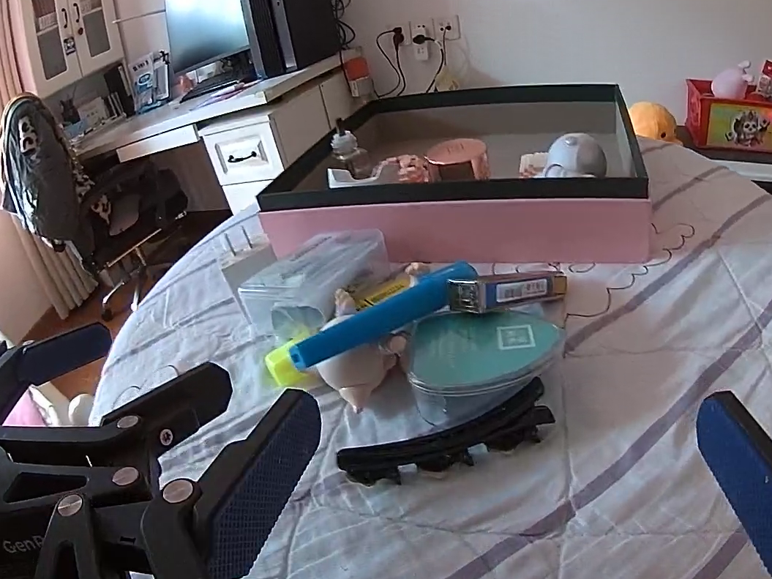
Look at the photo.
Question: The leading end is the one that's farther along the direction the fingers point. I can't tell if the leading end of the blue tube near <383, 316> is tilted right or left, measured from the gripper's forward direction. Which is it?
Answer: right

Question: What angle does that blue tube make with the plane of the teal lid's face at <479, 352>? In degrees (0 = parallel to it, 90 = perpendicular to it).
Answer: 4°

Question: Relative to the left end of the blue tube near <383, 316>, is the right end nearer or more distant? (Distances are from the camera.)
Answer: more distant

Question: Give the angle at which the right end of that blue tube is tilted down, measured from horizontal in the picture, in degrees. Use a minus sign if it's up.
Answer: -28

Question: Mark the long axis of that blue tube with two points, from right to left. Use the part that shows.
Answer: <474, 268> and <293, 364>

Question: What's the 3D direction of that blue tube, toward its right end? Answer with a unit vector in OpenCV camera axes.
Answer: x=0.82, y=-0.41, z=0.39

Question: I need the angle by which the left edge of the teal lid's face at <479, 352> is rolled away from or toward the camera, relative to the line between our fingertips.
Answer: away by 3°

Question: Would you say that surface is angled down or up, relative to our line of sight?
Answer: up

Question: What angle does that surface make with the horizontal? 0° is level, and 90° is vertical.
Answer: 3°

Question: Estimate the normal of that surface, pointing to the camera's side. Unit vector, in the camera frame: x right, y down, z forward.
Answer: x=-0.20, y=-0.80, z=-0.57

